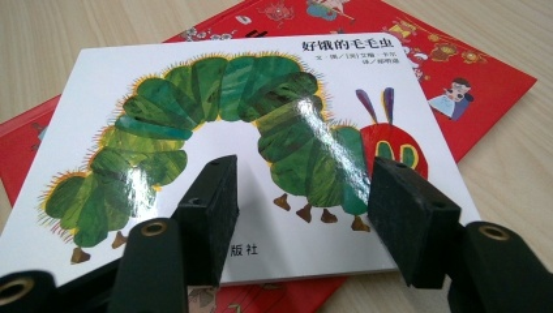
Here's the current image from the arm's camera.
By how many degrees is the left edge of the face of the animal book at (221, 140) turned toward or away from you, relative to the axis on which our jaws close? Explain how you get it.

Normal (right, down, forward): [0.00, -0.50, -0.86]
Line between the fingertips: [1.00, 0.01, 0.01]
Result: away by 1 degree

